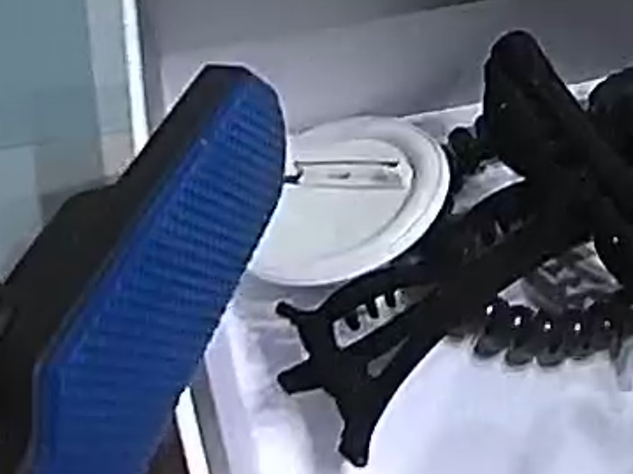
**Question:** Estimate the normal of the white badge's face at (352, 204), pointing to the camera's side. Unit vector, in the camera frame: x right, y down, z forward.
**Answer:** x=-0.44, y=-0.64, z=-0.63

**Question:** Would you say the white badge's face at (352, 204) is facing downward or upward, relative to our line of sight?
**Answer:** Up.

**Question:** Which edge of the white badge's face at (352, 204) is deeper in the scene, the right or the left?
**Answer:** Left.

